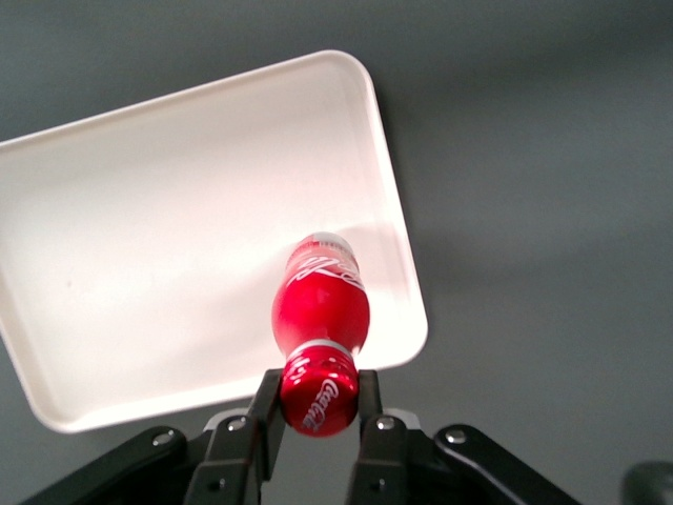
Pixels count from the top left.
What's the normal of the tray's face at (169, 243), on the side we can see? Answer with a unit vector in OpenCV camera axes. [-0.05, 0.17, -0.98]
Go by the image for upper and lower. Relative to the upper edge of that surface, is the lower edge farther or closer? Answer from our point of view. farther
